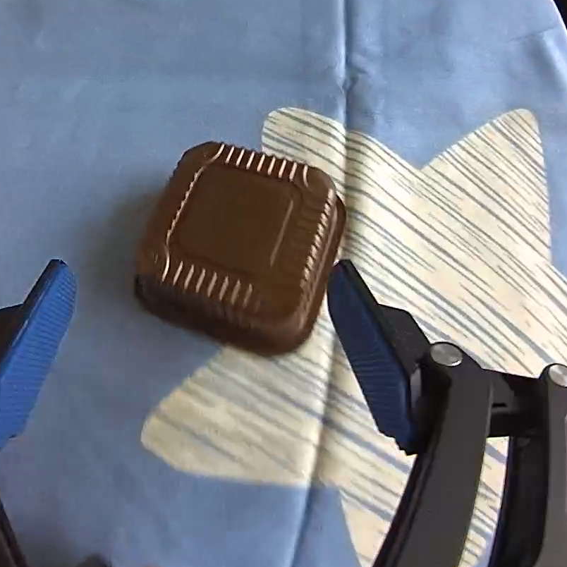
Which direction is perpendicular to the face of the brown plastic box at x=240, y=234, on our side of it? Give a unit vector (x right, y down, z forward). (0.02, -0.24, -0.97)
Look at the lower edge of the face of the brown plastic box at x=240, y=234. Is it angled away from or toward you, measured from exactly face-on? toward me
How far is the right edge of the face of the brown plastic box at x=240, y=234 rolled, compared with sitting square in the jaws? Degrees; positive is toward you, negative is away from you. 10
